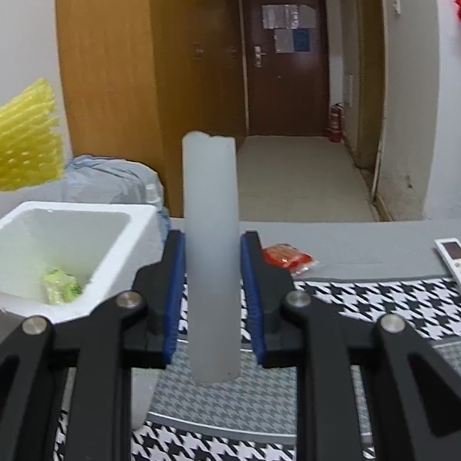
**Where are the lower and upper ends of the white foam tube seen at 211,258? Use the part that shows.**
213,383 and 208,131

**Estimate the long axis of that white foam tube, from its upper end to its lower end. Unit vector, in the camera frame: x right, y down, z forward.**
x=0.03, y=1.00, z=-0.06

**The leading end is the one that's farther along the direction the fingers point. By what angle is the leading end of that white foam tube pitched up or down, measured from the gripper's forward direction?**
59° up

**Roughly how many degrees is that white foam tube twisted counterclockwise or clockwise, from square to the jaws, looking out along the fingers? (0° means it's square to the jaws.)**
2° counterclockwise

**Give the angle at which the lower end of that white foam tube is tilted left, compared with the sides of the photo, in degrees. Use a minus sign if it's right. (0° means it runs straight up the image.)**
-1

